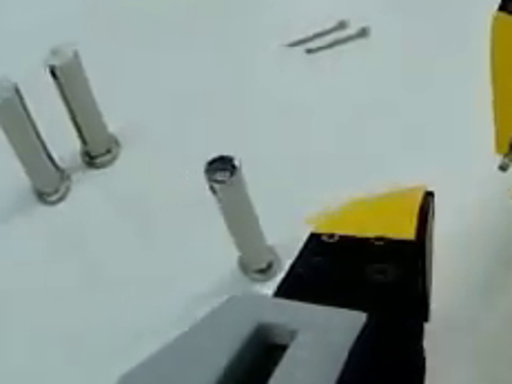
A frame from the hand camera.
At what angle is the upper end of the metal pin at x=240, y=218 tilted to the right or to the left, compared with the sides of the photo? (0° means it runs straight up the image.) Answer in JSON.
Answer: {"direction": "left", "degrees": 22}
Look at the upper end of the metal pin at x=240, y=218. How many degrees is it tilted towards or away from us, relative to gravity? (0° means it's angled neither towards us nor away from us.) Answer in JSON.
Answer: {"direction": "none", "degrees": 0}
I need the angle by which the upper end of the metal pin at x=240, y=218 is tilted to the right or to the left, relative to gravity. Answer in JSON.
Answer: {"direction": "left", "degrees": 1}
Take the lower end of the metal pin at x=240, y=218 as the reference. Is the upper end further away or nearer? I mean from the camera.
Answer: Nearer.
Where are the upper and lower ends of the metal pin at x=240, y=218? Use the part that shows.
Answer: x=217, y=156 and x=267, y=279
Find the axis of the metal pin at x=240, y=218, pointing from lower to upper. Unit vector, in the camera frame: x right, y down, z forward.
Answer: [-0.18, -0.63, -0.75]
